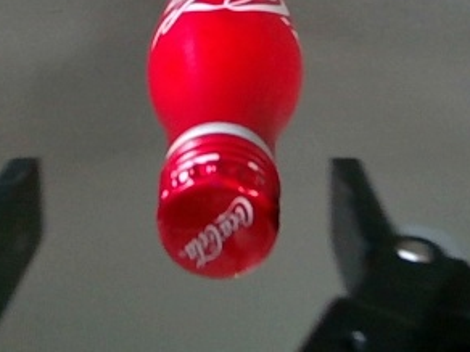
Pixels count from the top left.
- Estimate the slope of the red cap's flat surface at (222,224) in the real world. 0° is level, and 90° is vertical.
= 6°
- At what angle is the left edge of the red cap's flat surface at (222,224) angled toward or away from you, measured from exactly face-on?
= away from me by 1°
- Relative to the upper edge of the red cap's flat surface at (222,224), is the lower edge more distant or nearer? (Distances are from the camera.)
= more distant
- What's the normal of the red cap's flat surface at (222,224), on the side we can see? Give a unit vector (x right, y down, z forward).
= (0.00, 0.49, -0.87)
